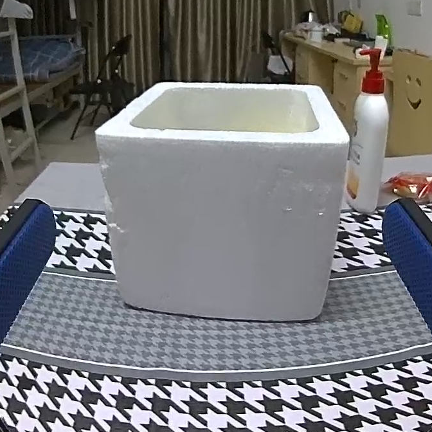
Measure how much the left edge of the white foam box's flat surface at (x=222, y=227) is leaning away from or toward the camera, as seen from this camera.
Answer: Away by 7 degrees.
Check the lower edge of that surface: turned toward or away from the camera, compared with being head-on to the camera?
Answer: Away.
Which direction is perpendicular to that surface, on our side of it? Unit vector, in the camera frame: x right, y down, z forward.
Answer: x=-0.13, y=0.50, z=-0.85
